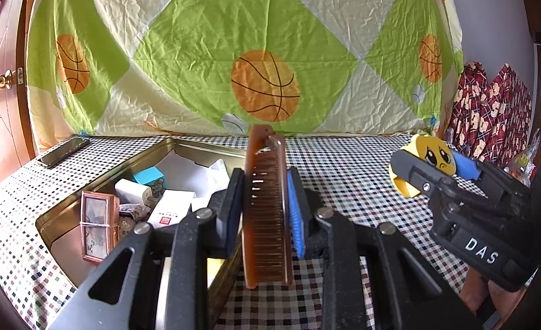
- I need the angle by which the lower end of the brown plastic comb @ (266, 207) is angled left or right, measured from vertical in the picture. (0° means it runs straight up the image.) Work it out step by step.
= Ends: lower (268, 288); upper (264, 125)
Result: Right by 1 degree
